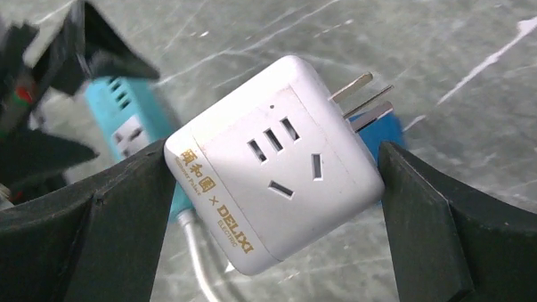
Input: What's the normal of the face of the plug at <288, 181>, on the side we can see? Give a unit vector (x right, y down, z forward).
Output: (-0.15, 0.17, -0.97)
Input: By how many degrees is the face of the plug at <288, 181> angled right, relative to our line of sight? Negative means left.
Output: -6
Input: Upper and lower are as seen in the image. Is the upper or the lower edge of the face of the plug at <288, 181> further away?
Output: lower
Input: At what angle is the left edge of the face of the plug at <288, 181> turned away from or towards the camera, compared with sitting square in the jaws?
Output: away by 4°
